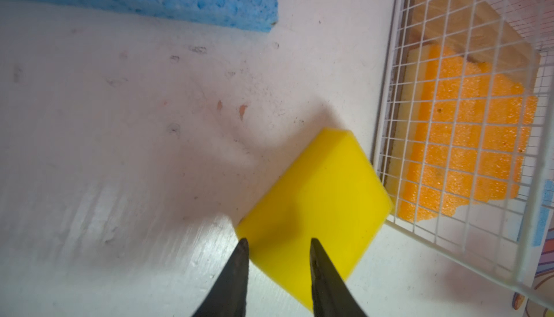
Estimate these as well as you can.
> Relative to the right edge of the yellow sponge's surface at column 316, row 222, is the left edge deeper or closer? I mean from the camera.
Closer
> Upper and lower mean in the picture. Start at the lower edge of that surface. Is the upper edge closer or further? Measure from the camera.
Closer
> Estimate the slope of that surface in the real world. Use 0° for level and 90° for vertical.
5°
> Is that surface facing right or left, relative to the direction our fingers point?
Right
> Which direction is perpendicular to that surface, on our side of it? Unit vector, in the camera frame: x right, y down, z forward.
x=0.36, y=0.19, z=-0.92
